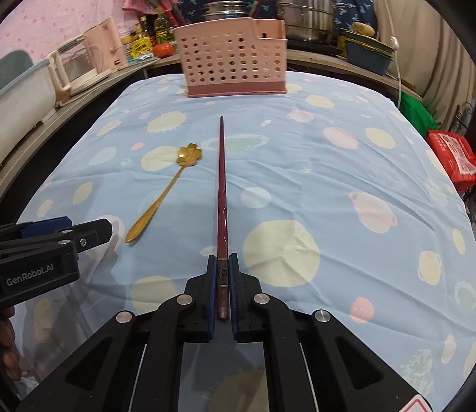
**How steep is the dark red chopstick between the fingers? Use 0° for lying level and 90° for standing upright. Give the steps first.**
Ends: lower [223, 320]; upper [221, 116]
Axis, upper to lower (right, down, forward): x=0.06, y=0.76, z=-0.64
Up: x=-0.06, y=-0.61, z=-0.79
Result: 2 degrees

